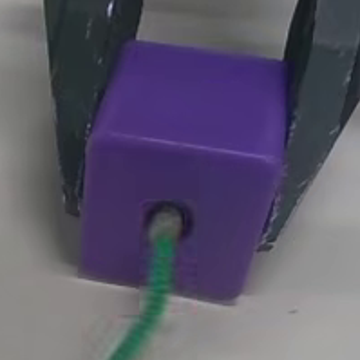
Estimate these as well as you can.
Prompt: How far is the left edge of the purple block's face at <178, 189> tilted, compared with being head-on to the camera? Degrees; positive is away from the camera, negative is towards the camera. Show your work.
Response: Normal (right, down, forward): [-0.08, 0.52, -0.85]
Result: 6

